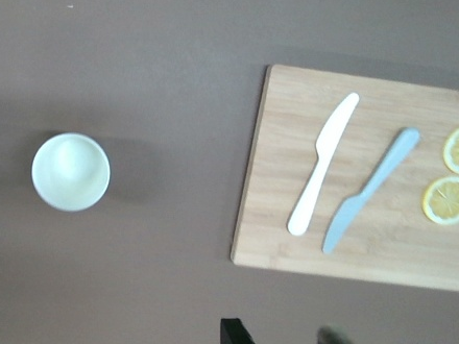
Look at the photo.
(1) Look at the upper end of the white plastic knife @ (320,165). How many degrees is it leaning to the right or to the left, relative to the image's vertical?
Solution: 20 deg to the right
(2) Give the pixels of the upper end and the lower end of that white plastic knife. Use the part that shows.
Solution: (347,91) and (295,235)
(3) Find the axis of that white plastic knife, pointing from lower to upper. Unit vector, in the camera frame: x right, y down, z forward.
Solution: x=0.30, y=-0.95, z=-0.09
